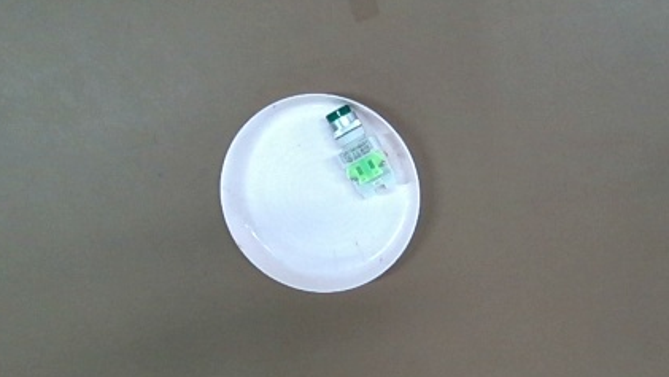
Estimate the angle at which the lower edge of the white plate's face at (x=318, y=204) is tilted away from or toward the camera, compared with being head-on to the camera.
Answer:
away by 13 degrees
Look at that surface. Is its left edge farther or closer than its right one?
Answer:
farther
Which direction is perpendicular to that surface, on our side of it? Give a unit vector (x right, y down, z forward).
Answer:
x=-0.23, y=0.19, z=-0.95
